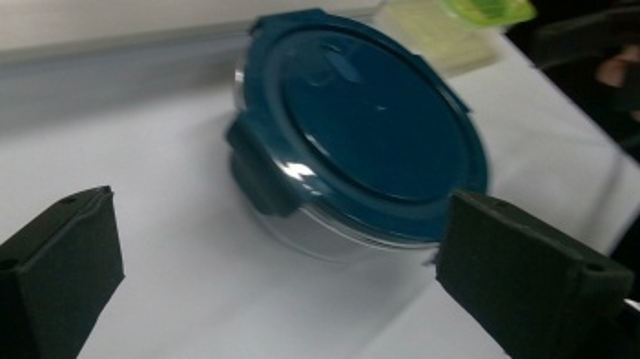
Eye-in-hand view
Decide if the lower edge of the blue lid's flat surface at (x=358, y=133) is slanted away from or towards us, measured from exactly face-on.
towards

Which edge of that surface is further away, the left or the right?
right

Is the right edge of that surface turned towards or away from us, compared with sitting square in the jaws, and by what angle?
away by 19 degrees

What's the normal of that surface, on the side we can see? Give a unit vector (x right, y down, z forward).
x=0.46, y=-0.52, z=-0.72

